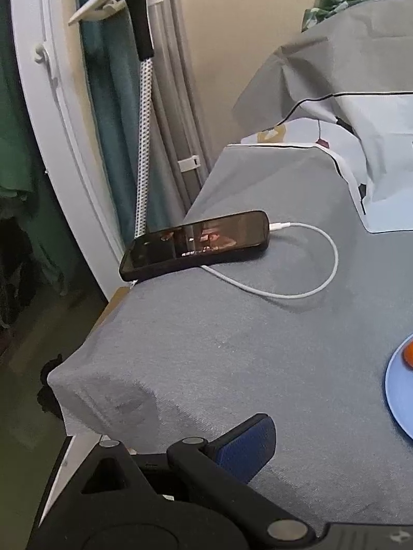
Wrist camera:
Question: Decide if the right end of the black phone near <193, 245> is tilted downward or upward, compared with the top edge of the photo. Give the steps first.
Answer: Ends: right <270, 230>; left <117, 264>
Result: Up

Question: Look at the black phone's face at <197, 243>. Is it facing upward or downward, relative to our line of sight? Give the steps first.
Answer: Normal (right, down, forward): x=-0.26, y=-0.78, z=-0.57
Result: Up

